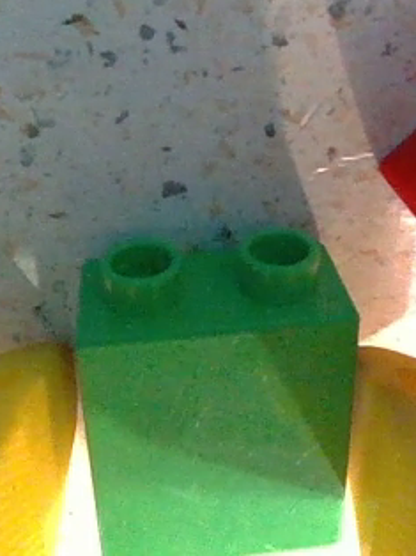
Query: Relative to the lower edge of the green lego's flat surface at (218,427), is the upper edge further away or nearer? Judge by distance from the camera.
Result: nearer
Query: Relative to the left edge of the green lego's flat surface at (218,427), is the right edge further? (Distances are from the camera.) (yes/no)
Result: yes
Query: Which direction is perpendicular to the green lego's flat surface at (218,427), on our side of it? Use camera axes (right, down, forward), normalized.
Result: [0.12, 0.57, -0.81]
